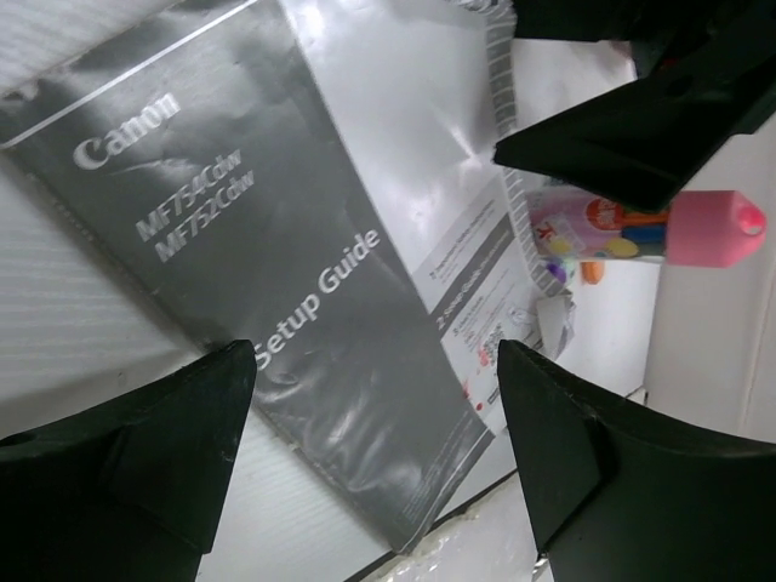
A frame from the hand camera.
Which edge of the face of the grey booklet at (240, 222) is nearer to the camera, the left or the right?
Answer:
The left edge
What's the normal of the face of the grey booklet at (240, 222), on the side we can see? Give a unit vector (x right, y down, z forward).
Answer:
[0.73, 0.18, -0.66]
